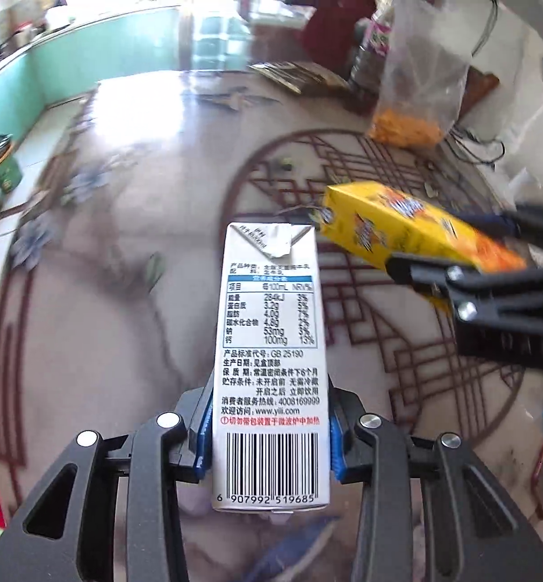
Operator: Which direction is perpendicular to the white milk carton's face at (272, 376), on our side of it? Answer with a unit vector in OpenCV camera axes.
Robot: (0.02, -0.50, -0.87)
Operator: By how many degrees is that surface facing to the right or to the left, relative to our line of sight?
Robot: to the right by 1°
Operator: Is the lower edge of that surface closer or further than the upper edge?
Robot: closer
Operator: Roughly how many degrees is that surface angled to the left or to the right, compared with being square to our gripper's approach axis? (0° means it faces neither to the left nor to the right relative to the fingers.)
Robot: 0°
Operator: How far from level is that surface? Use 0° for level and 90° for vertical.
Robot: 10°
